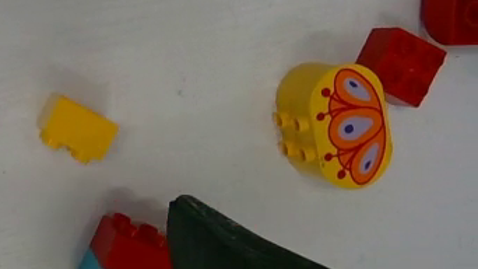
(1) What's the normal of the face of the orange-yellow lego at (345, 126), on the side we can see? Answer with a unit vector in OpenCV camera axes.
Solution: [0.42, 0.15, -0.89]
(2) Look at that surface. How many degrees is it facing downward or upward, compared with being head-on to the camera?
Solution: down by 10 degrees
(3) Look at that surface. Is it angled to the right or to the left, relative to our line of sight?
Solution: right
